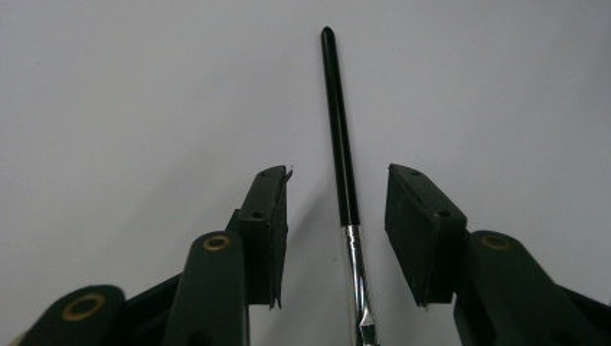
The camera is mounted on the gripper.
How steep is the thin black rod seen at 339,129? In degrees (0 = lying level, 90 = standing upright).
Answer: 0°
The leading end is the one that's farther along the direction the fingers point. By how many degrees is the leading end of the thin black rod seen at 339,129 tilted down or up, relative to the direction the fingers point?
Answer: 50° up
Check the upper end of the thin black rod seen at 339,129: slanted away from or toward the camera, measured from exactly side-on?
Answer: Away from the camera
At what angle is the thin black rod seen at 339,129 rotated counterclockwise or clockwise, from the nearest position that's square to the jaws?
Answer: 5° counterclockwise
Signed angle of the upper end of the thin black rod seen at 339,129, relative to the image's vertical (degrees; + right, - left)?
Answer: -7
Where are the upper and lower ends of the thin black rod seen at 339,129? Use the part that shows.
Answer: 326,27 and 350,225
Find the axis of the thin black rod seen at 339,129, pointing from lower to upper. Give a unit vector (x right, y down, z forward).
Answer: x=-0.07, y=-0.92, z=0.38
